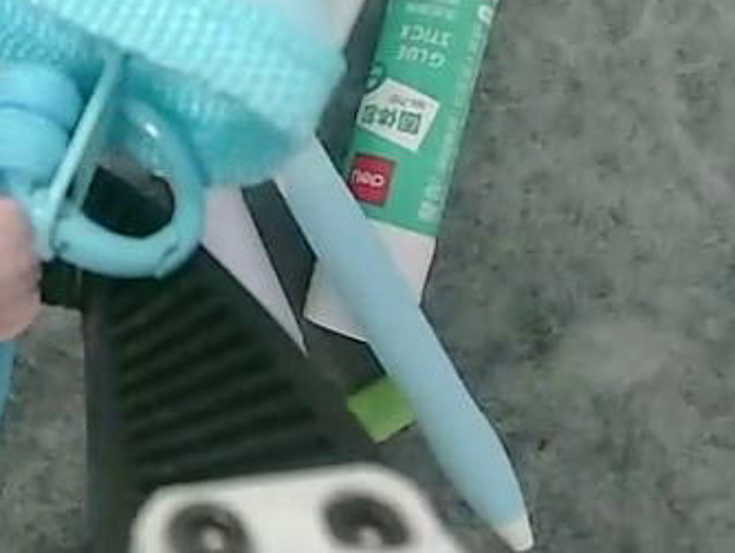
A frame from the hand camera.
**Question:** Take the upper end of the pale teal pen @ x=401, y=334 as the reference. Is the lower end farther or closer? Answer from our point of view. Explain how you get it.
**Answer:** Ends: lower x=530, y=547; upper x=290, y=153
Axis, upper to lower (right, down, forward): (0.48, 0.83, 0.30)
Result: farther

